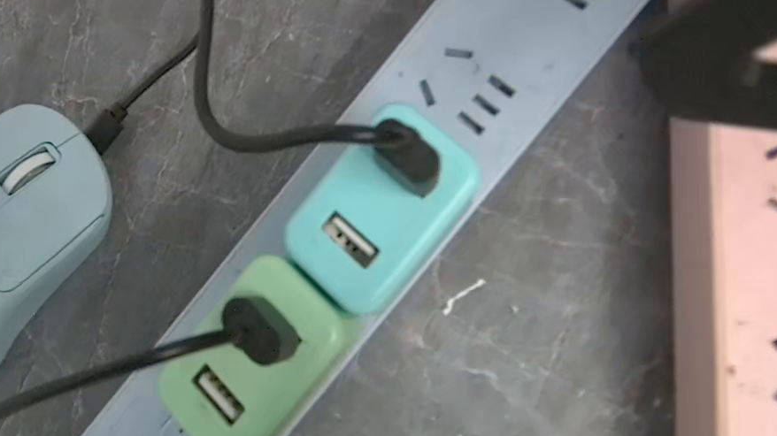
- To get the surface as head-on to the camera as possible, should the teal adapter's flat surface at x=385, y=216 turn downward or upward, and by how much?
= turn it 5° down
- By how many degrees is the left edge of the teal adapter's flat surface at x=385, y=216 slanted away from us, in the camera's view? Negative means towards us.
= 3
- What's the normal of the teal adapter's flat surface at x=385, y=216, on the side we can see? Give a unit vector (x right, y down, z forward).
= [-0.05, -0.09, -0.99]
